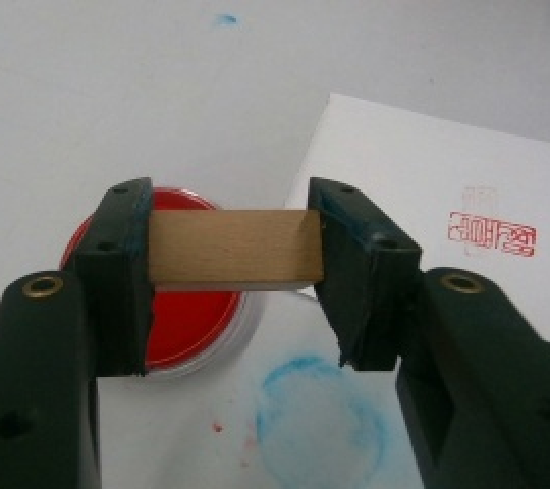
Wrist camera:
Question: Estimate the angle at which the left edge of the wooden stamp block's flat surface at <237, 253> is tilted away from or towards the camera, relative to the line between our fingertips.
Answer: towards the camera by 2 deg

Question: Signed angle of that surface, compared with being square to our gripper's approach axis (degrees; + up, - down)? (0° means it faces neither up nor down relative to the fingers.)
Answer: 32

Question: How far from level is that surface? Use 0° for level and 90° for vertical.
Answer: 13 deg

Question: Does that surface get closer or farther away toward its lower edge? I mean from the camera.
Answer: closer

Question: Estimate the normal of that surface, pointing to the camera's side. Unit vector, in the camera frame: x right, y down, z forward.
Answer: x=0.18, y=-0.25, z=-0.95

